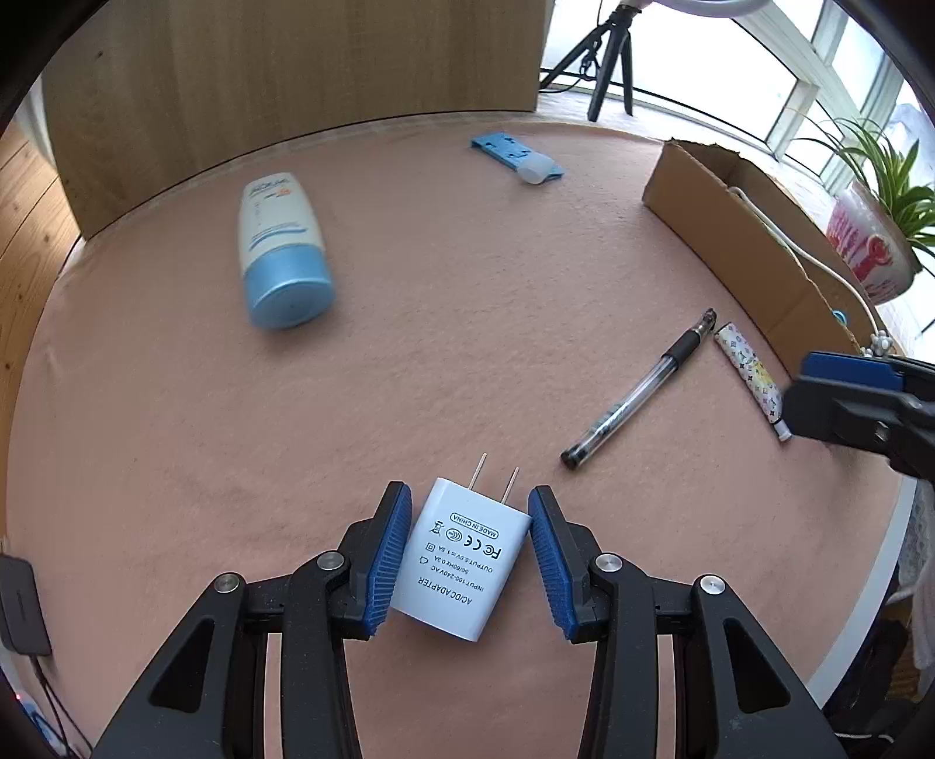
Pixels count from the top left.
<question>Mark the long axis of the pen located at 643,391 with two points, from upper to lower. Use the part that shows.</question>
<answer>714,311 and 565,465</answer>
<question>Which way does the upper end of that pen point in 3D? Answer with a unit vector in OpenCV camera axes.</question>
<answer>x=0.78, y=-0.53, z=0.33</answer>
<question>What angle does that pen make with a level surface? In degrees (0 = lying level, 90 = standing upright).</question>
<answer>1 deg.</answer>
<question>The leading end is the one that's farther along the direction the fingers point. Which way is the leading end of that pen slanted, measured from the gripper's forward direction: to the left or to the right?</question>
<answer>To the right.</answer>
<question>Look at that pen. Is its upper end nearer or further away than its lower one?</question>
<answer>Further away.</answer>
